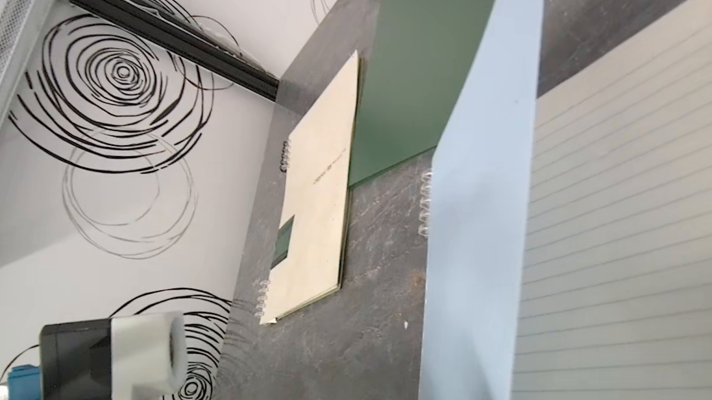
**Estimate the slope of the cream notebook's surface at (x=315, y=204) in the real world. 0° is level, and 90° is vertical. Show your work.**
Normal (right, down, forward): x=-0.84, y=-0.33, z=-0.42
Up: x=-0.84, y=-0.33, z=-0.43
Result: 0°

